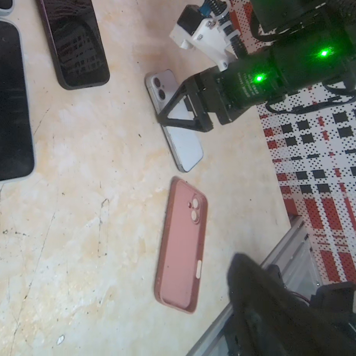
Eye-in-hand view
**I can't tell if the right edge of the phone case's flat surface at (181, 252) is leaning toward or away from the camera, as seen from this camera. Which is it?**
Away from the camera

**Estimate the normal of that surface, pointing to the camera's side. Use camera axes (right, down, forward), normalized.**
[0.79, -0.08, -0.61]

